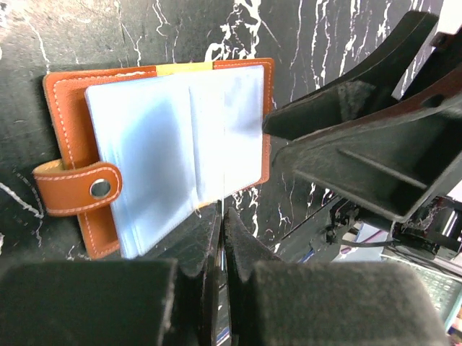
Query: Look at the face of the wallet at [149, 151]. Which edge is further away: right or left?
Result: Right.
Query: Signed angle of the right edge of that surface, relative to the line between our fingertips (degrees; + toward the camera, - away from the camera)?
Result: -61
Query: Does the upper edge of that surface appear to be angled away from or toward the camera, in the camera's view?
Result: Toward.
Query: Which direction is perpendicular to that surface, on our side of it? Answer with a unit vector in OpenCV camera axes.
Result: [0.88, 0.18, -0.45]
